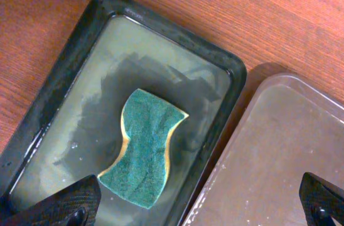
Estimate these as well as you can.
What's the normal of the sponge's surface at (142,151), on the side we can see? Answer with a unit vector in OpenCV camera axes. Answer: x=0.03, y=-0.05, z=-1.00
